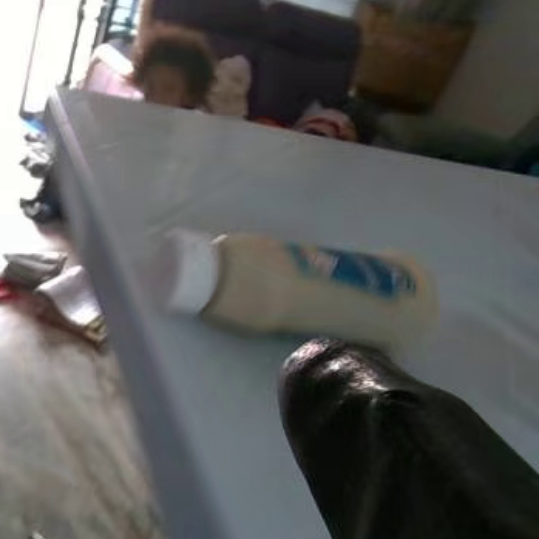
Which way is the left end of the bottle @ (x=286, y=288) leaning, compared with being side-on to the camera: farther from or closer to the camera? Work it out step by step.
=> Ends: left (x=153, y=266); right (x=438, y=312)
Axis, right to left (right, down, forward): x=-0.89, y=-0.17, z=-0.41
Result: closer to the camera
